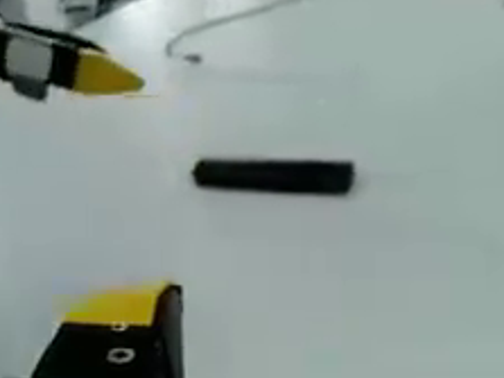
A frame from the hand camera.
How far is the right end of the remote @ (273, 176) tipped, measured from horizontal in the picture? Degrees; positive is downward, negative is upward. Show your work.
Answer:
Ends: right (353, 179); left (193, 171)
Result: 3
